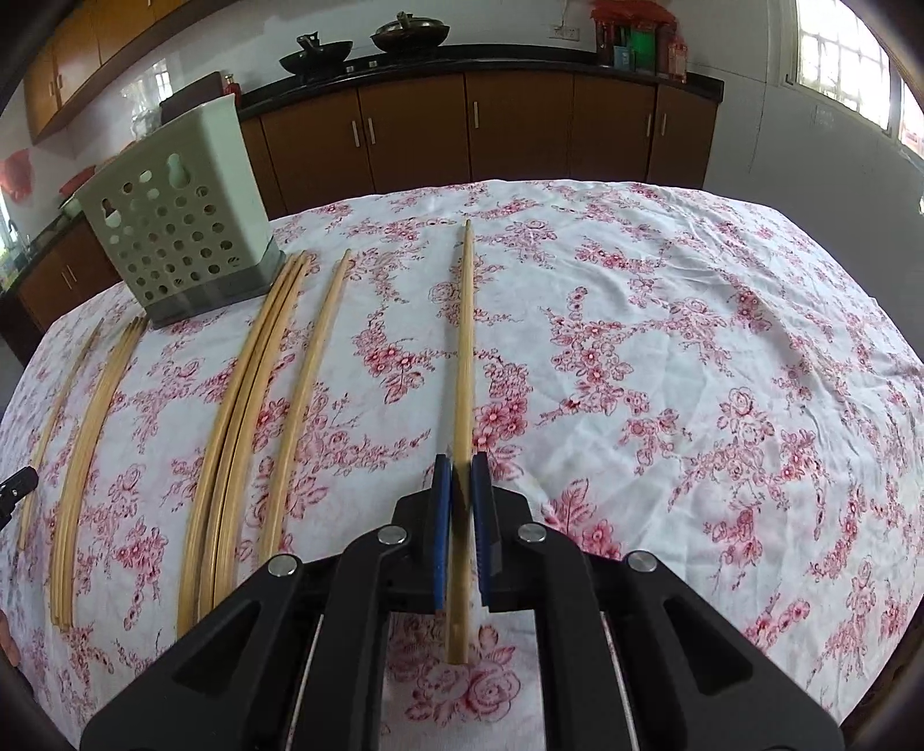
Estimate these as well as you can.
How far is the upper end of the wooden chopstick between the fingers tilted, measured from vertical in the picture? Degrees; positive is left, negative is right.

-2

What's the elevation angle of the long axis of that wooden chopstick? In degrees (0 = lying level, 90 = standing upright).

1°

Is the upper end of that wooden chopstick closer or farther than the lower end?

farther

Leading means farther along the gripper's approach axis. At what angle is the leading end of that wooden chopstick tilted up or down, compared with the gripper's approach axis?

36° up

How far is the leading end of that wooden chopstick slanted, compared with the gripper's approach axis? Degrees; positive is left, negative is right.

-2

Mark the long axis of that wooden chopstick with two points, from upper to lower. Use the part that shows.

column 469, row 220 and column 455, row 664

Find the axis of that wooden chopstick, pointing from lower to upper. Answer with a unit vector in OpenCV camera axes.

(0.03, -0.77, 0.63)

